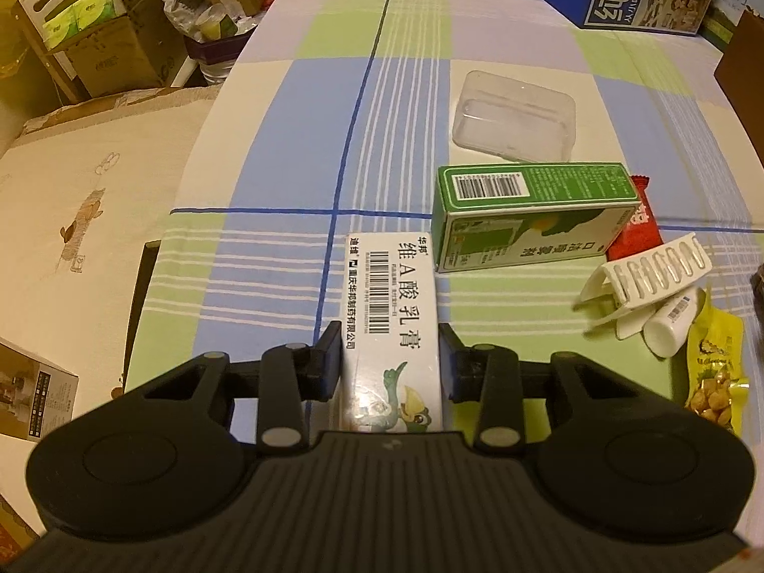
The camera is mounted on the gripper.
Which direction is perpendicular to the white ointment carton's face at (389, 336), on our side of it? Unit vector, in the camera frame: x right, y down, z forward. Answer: (-0.05, -0.43, -0.90)
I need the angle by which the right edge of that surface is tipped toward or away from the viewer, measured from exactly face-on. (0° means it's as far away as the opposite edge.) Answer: Toward by 2°.
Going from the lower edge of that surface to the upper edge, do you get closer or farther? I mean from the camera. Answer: Farther.
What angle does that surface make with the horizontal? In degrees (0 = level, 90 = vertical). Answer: 4°.
